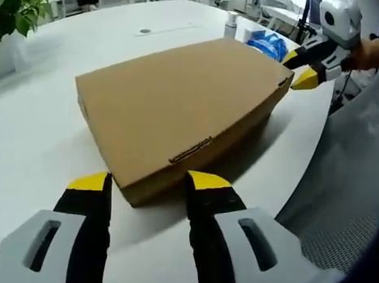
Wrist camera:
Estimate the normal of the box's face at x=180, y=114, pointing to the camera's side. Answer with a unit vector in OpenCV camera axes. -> (0.16, -0.55, -0.82)
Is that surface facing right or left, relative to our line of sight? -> Right
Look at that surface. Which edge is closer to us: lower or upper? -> Lower
